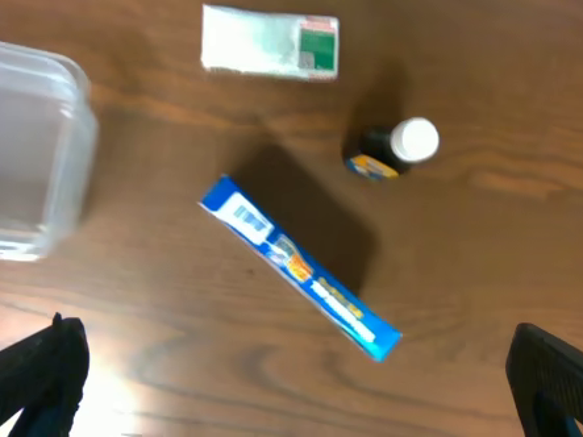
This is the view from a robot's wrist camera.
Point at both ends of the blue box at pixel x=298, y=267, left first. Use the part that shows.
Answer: x=212, y=188 and x=390, y=350
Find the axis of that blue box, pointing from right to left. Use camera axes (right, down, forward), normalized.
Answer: (-0.73, -0.67, -0.12)
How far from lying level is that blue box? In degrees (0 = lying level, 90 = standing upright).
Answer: 1 degree.
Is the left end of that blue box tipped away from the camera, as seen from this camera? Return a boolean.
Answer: False
